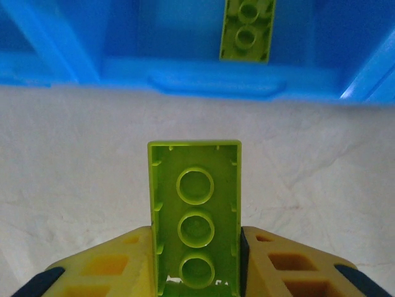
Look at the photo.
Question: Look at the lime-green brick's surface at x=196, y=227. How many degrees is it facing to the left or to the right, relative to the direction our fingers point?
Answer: Left by 7 deg.

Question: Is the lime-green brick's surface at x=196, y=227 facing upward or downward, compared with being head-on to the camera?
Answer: Down.

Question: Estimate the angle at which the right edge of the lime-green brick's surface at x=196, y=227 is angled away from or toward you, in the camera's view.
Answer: Toward by 7 deg.

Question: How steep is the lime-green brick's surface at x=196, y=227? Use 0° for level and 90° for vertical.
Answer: 2 deg.

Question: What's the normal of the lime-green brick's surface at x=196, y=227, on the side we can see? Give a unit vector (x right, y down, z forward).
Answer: (-0.12, 0.08, -0.99)

